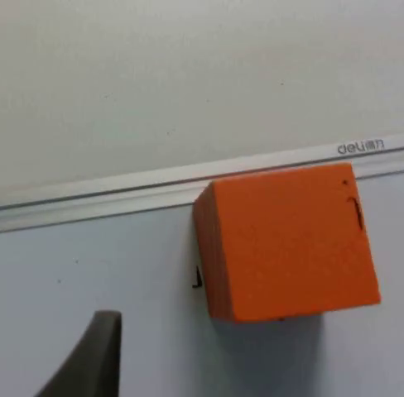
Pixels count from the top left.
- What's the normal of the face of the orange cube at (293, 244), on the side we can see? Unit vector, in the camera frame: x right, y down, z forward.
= (0.18, -0.27, -0.95)
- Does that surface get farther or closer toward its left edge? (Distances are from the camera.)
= Closer.
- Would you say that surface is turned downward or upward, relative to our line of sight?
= Up.
